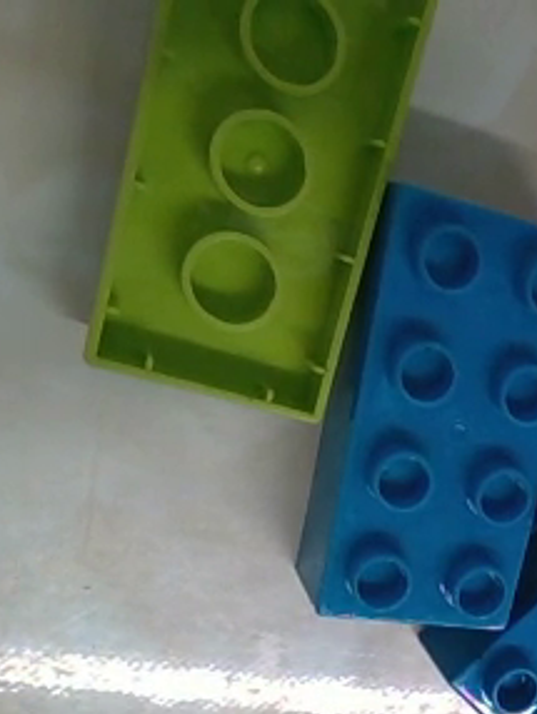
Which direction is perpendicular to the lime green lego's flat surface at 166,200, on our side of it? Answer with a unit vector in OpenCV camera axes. (0.15, 0.18, -0.97)
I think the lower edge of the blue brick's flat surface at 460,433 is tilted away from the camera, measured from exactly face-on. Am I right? yes
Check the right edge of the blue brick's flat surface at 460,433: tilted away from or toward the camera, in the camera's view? away from the camera
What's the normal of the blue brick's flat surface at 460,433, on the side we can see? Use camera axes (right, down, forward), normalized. (0.12, 0.17, -0.98)
